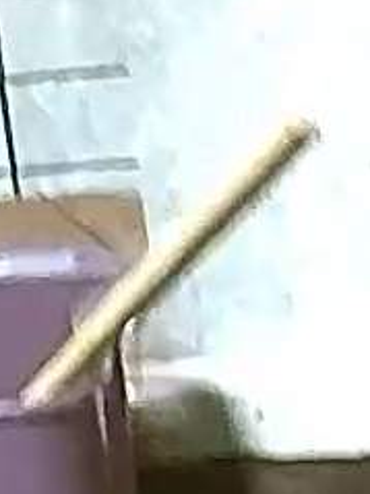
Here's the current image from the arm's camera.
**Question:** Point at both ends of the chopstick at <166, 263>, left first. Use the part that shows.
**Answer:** <24, 408> and <311, 123>

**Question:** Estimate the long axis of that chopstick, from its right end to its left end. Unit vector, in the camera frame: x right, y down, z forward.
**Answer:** (-0.53, 0.54, 0.65)

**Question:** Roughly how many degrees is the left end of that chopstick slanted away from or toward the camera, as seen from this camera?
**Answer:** Away from the camera by 43°.

